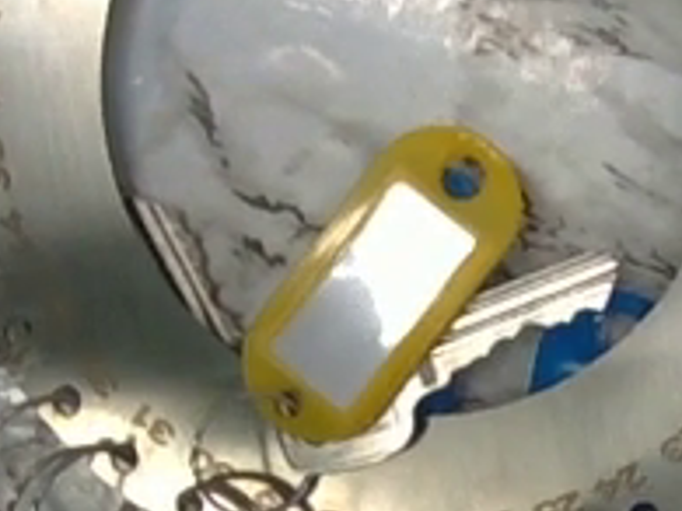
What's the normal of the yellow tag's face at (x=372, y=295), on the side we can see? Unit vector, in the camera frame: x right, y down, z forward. x=-0.29, y=-0.11, z=-0.95
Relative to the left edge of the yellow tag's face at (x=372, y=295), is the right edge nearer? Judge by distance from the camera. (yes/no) yes
